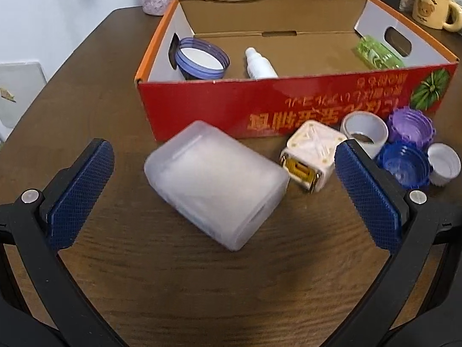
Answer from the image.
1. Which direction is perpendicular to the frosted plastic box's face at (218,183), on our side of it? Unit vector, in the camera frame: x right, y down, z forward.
x=0.02, y=-0.49, z=-0.87
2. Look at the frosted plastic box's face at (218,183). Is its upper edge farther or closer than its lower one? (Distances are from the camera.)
Farther.
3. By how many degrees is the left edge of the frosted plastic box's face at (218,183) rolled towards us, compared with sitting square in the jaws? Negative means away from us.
-1
